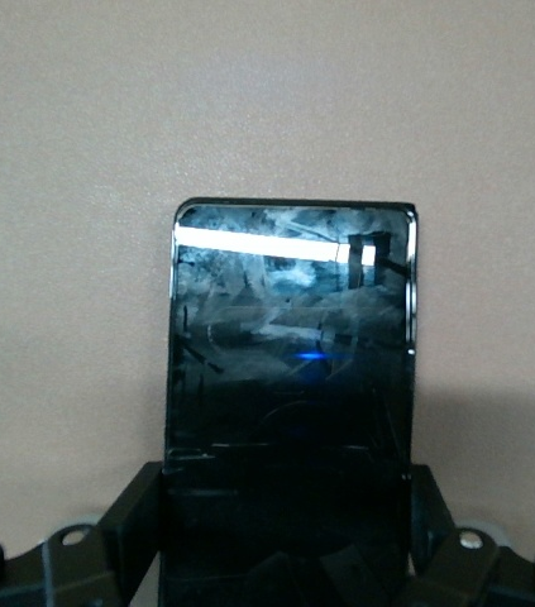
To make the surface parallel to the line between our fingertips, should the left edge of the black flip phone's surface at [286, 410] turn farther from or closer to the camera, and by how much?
0 deg
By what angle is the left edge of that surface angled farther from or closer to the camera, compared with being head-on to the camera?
farther by 4 deg
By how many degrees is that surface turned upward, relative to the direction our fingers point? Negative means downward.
8
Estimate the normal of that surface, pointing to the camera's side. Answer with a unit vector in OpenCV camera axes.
(-0.10, -0.03, -0.99)
